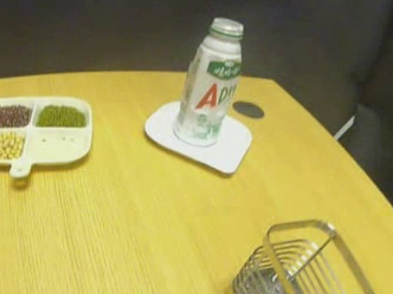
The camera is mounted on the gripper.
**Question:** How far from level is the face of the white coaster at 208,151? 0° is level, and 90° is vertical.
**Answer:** 3°

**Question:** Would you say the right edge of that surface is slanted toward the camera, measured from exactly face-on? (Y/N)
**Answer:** N

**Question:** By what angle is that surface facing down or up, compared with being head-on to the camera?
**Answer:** 54° up

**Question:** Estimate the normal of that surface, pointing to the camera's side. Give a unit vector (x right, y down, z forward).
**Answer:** [0.27, -0.78, -0.57]

